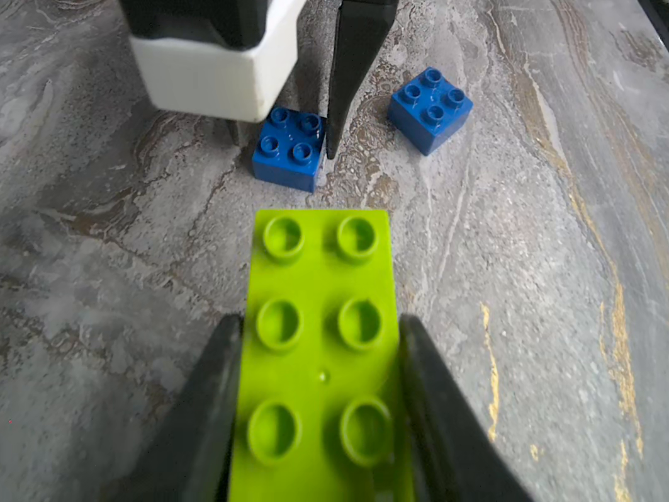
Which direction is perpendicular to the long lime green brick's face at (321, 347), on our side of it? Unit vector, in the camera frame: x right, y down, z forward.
[0.01, -0.34, -0.94]

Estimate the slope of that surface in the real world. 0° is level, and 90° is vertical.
3 degrees

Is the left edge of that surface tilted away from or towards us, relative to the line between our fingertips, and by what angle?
0 degrees

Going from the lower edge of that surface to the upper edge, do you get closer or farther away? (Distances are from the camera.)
farther away

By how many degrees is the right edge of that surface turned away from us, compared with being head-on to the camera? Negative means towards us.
-1

